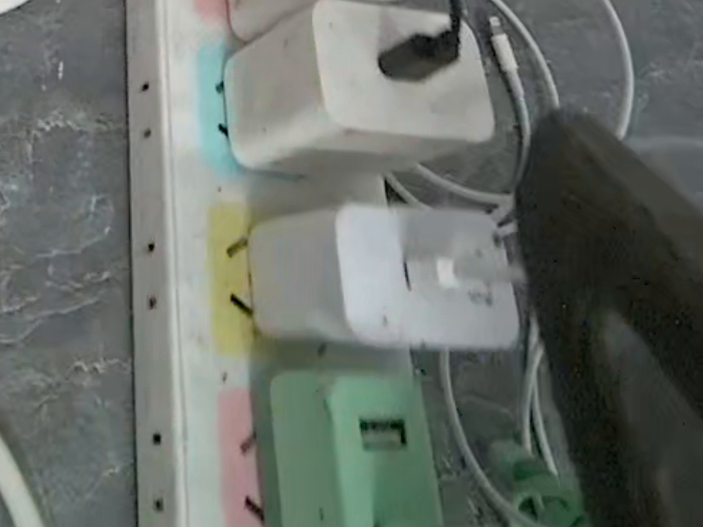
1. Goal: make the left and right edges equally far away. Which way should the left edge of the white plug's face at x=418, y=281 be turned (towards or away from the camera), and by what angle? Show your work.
Normal (right, down, forward): x=0.44, y=-0.02, z=-0.90
Result: Turn it 29° away from the camera
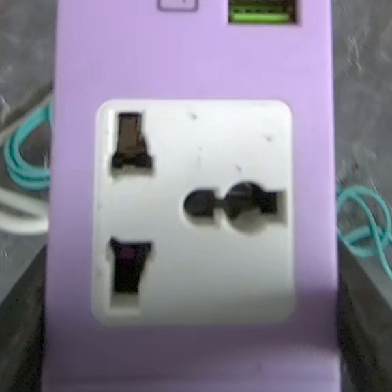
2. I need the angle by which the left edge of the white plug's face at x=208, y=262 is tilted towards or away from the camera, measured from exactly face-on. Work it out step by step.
Normal (right, down, forward): x=0.08, y=0.25, z=-0.96
Result: 7° towards
